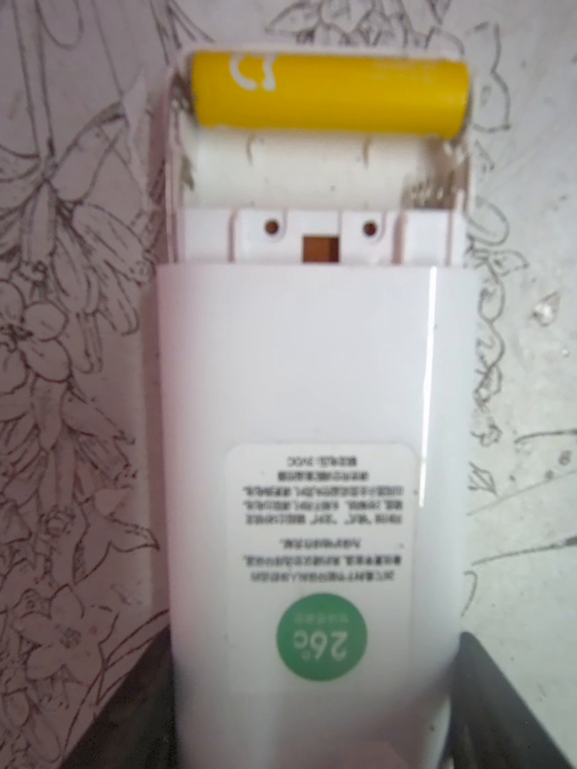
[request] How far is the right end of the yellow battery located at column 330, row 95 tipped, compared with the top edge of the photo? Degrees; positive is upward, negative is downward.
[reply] -2
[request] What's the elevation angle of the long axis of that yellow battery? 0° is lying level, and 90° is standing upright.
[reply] 3°
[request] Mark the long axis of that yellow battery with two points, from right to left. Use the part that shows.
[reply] column 470, row 99 and column 190, row 91
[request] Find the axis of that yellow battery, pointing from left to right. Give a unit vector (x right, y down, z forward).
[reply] x=1.00, y=0.00, z=-0.02
